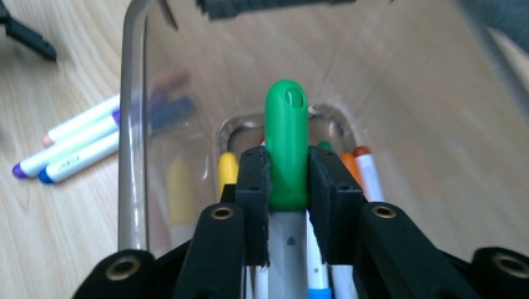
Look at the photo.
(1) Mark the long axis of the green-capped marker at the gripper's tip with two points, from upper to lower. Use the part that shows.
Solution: (286, 80) and (289, 210)
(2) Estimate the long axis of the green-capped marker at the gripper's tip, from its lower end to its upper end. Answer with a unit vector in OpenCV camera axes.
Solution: [-0.01, -0.98, 0.21]
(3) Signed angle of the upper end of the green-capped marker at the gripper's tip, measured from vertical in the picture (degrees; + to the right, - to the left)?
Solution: -1
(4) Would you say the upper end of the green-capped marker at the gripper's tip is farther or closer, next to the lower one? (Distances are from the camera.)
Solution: farther
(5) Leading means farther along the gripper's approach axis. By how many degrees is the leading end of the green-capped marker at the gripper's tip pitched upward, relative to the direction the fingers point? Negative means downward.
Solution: 60
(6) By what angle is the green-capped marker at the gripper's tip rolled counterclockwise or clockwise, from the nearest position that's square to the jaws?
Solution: 1° CCW
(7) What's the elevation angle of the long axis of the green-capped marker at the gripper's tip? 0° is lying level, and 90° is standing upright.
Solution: 8°
